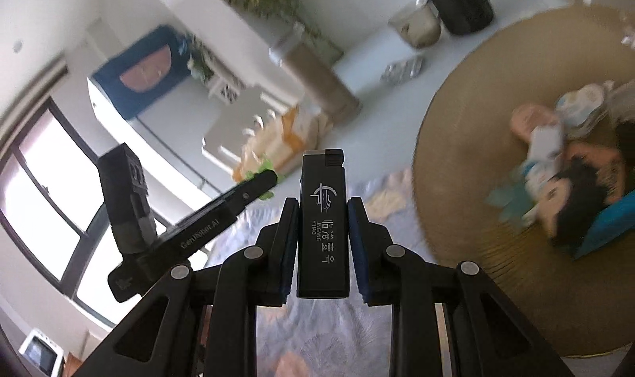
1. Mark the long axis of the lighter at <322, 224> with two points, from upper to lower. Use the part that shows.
<321, 149> and <323, 299>
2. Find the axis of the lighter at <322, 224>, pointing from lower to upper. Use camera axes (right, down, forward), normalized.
[0.00, -0.84, 0.54]
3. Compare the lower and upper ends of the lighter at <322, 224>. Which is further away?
upper
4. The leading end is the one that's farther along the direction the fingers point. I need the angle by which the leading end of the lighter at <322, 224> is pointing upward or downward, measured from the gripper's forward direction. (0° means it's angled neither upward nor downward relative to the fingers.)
up by 32°
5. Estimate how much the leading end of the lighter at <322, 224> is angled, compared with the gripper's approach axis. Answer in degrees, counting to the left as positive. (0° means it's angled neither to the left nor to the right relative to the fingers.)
1
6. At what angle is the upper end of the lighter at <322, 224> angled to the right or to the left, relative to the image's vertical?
left by 1°
